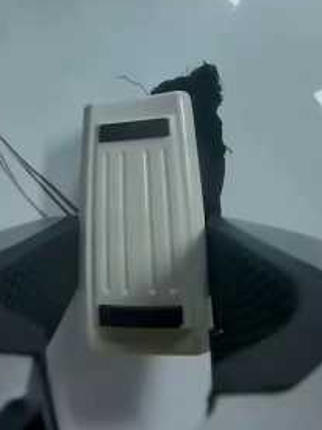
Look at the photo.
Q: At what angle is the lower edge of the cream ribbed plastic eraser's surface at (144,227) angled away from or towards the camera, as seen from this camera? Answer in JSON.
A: {"direction": "towards", "degrees": 1}
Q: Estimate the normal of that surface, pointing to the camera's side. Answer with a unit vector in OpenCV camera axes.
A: x=-0.06, y=-0.06, z=-1.00
